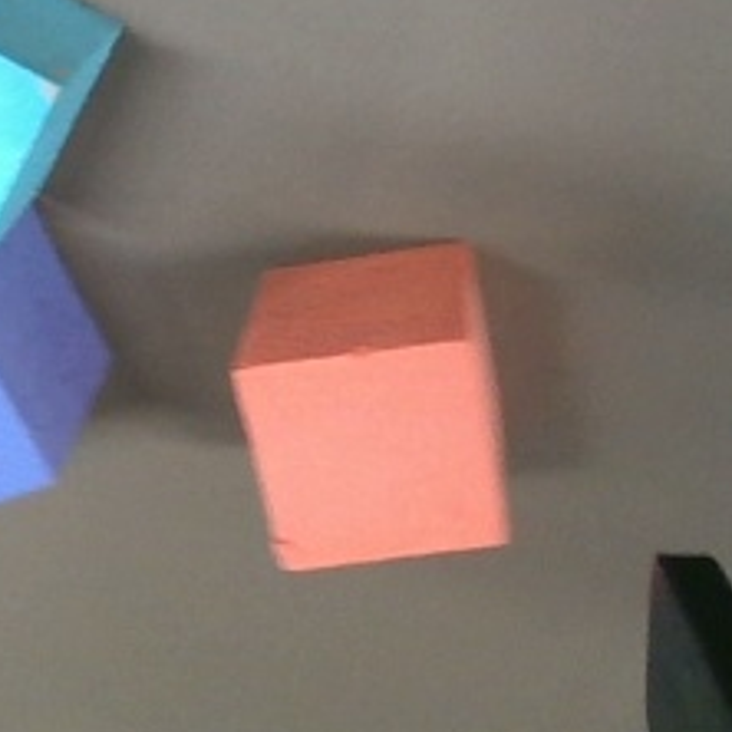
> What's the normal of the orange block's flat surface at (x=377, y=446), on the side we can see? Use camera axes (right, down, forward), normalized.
(-0.06, 0.50, -0.86)
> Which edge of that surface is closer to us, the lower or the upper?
the upper edge
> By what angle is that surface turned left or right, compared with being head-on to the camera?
4° left
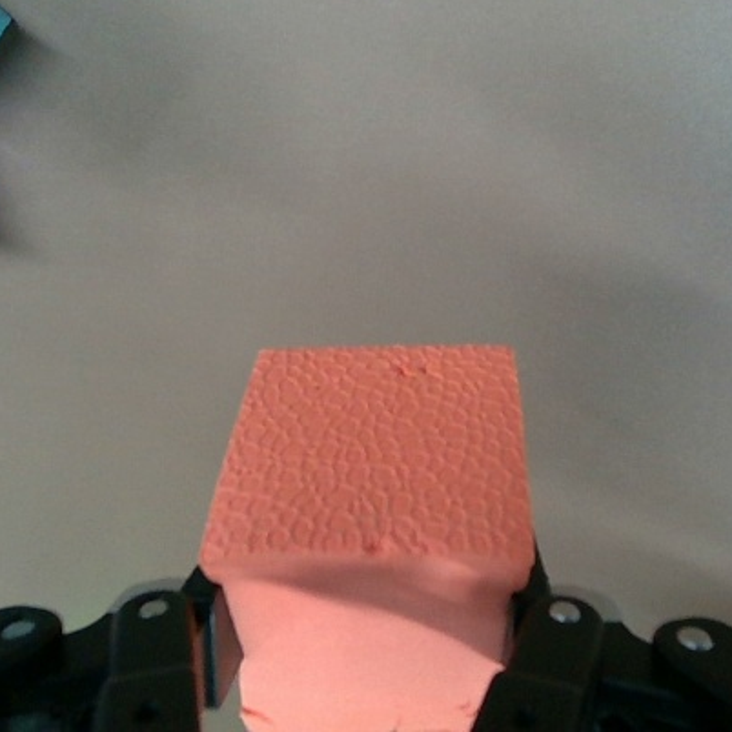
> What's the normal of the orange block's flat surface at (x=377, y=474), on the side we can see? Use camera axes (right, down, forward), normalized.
(-0.07, -0.77, -0.64)
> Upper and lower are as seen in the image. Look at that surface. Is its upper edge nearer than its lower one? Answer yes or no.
no
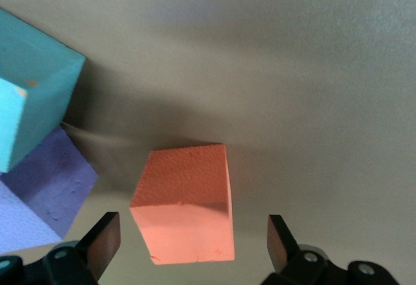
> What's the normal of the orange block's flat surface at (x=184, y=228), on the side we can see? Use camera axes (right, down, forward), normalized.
(-0.04, 0.56, -0.83)
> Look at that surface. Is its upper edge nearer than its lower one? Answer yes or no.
yes
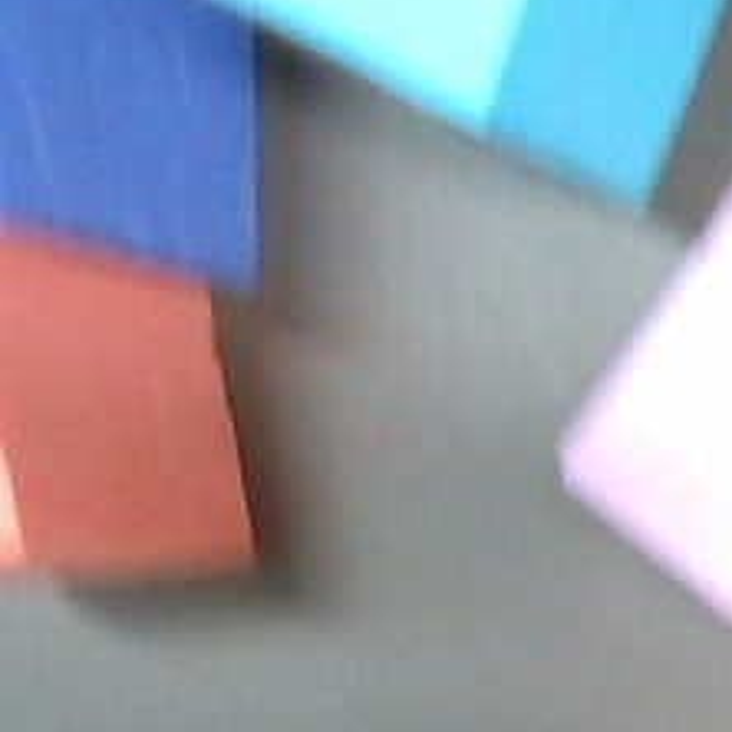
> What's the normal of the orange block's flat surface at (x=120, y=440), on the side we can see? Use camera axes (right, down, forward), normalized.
(0.77, -0.19, -0.61)
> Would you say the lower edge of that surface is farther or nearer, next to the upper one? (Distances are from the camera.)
nearer
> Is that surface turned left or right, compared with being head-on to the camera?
right
